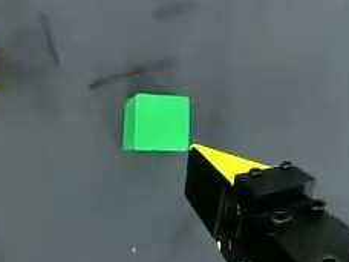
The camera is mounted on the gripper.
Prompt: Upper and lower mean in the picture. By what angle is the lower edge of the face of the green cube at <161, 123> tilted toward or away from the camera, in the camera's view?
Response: 4 degrees toward the camera

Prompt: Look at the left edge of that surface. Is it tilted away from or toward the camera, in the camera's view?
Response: Toward the camera

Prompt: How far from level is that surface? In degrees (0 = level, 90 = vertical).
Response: 1 degree

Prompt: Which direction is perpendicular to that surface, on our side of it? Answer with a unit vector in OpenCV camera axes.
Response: [0.33, -0.04, -0.94]

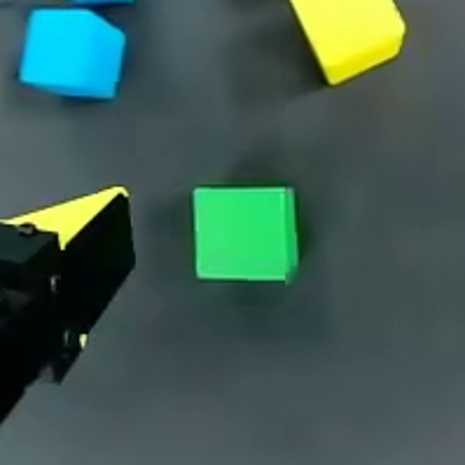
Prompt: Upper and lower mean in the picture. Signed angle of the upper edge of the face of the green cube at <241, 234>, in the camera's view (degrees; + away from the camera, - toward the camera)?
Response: -6

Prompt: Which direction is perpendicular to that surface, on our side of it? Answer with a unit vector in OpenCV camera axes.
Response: [-0.25, 0.09, -0.96]

